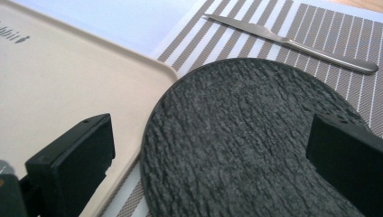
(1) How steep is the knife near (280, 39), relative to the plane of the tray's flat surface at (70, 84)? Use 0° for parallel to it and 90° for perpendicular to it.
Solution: 1°.
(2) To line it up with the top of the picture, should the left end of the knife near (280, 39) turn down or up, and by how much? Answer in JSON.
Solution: {"turn": "down", "degrees": 20}
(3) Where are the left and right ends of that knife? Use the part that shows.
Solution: (205, 12) and (374, 73)
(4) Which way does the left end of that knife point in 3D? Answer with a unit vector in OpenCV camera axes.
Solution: (-0.84, -0.45, 0.31)
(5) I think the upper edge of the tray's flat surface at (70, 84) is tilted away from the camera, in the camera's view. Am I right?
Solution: Yes.
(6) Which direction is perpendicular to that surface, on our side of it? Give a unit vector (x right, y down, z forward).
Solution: (-0.03, -0.49, -0.87)
